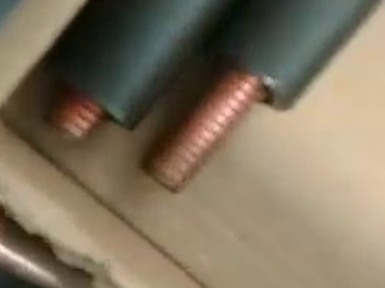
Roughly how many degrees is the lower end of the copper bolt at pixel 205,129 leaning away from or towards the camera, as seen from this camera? 2° away
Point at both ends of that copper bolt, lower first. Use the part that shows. 160,182 and 254,73
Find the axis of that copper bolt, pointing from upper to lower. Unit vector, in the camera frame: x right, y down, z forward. [-0.63, 0.77, 0.06]
